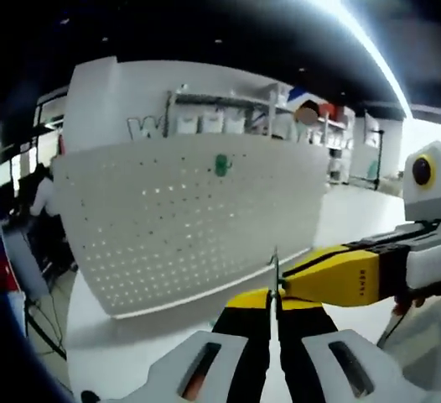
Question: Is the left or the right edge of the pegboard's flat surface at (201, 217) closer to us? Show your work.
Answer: Normal (right, down, forward): (0.41, 0.27, -0.87)
Result: left

